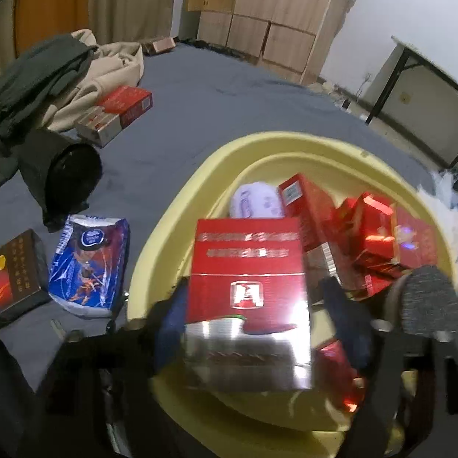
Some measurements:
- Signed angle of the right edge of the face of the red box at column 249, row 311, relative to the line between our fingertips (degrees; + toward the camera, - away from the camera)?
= 0
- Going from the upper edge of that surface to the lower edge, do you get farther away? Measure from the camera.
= no
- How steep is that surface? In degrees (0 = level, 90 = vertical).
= 10°
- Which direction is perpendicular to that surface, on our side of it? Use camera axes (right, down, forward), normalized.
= x=-0.08, y=-0.51, z=-0.85
